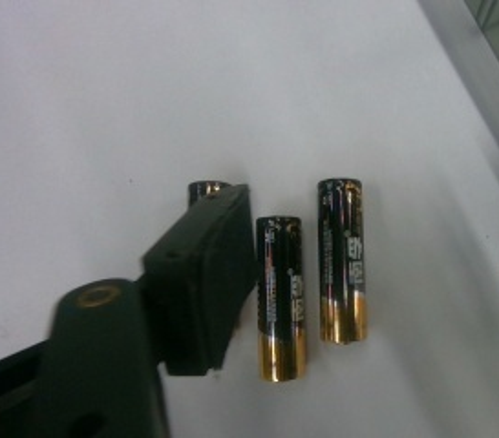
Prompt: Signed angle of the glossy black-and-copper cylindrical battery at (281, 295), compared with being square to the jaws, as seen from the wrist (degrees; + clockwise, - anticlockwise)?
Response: -3

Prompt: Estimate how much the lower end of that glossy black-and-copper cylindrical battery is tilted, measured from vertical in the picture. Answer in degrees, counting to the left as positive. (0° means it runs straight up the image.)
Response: -1

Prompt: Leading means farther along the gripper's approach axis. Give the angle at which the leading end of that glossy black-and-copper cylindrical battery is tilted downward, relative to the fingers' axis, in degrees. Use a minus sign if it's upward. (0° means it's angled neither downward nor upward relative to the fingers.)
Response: -67

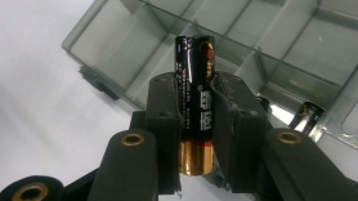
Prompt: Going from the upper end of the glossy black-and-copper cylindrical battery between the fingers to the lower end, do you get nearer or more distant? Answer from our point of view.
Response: More distant

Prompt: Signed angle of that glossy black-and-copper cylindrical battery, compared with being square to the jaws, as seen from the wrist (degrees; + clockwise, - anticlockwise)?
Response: -3

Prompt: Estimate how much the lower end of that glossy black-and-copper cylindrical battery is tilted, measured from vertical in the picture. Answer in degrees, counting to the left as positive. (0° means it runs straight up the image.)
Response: -2

